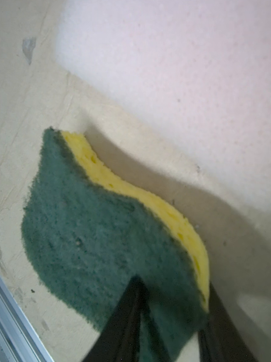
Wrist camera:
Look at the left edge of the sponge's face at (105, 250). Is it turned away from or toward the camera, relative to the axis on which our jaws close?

away from the camera

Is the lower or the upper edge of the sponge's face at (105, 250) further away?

the lower edge

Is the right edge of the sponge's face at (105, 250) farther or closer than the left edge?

closer

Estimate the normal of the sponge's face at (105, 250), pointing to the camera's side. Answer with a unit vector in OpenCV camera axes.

(-0.60, 0.09, -0.80)

